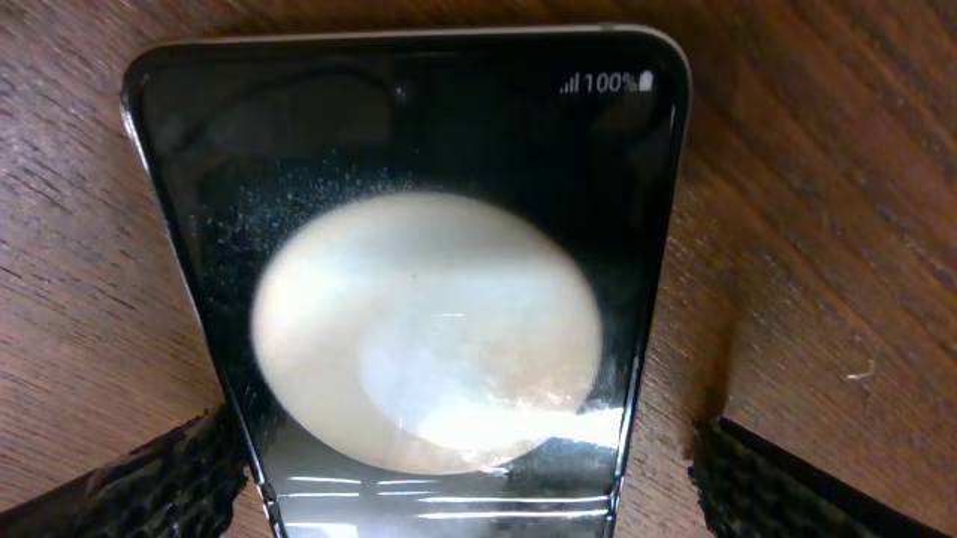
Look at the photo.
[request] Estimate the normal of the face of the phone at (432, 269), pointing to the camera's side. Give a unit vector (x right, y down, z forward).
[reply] [0.00, 0.44, -0.90]
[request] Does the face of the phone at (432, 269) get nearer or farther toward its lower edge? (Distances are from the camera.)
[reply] farther
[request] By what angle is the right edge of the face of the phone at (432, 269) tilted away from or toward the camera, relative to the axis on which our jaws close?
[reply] 0 degrees
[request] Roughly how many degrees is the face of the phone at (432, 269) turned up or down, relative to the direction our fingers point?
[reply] 0 degrees
